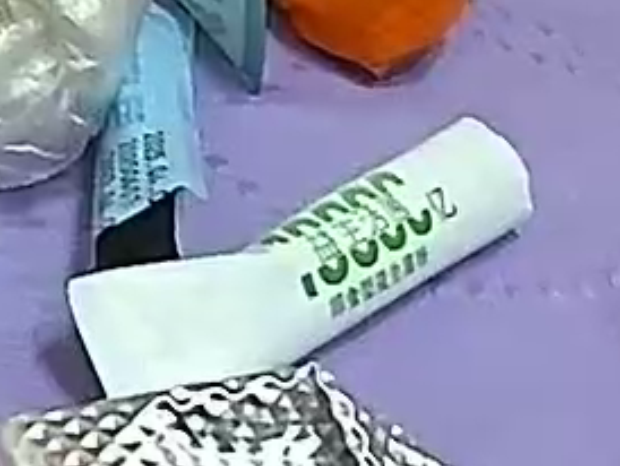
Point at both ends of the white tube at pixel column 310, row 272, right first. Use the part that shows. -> column 522, row 163 and column 93, row 374
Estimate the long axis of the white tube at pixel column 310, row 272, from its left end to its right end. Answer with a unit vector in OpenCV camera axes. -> x=0.65, y=-0.29, z=0.71
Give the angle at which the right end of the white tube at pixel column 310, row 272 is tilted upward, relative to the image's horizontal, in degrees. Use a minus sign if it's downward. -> 26
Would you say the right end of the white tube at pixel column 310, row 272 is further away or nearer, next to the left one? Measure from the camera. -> further away
